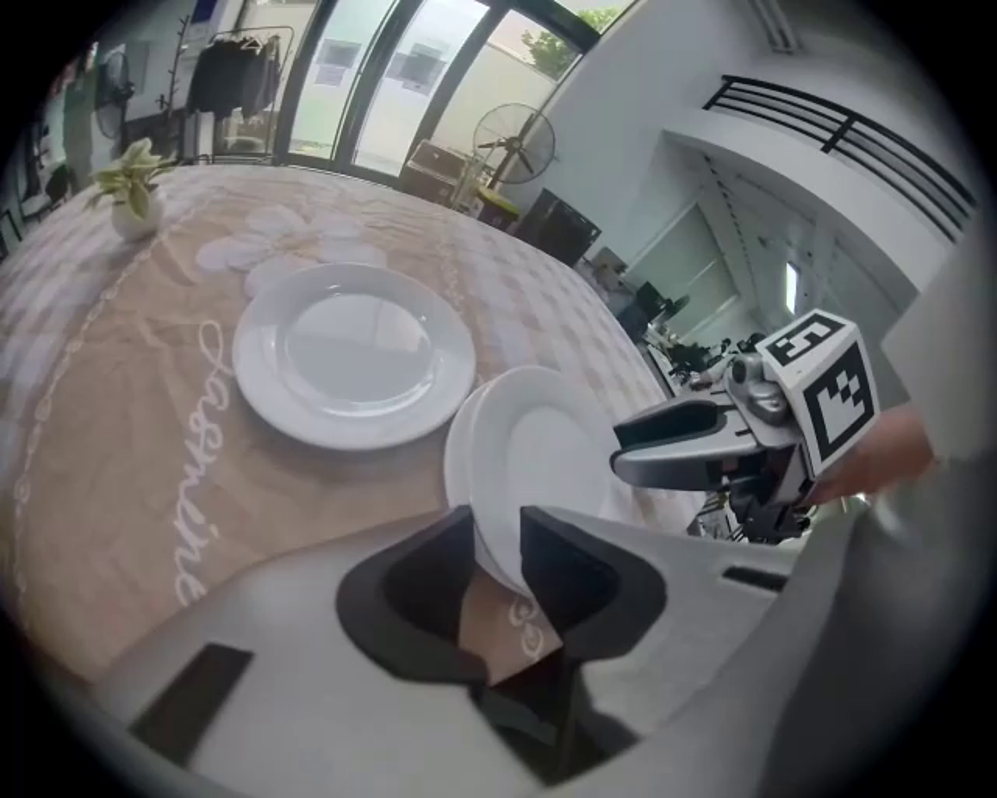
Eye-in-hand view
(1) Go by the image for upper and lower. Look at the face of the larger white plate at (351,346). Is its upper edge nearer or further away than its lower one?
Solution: Further away.
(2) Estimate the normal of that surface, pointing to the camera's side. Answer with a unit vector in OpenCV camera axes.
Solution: (0.48, -0.50, -0.72)
